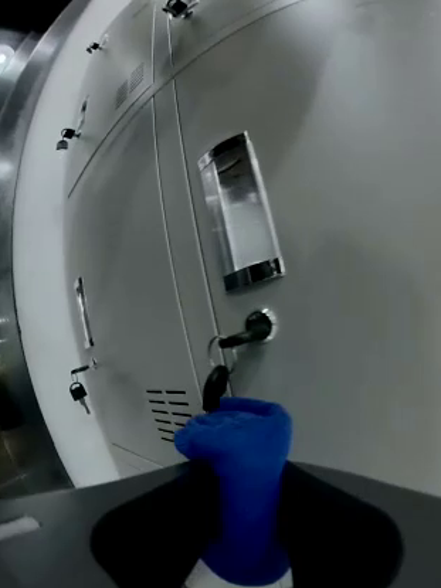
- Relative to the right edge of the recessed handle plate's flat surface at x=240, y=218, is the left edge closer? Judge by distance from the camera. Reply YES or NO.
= NO
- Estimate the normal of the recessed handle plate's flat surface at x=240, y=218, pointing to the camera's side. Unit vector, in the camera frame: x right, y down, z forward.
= (-0.60, -0.03, -0.80)
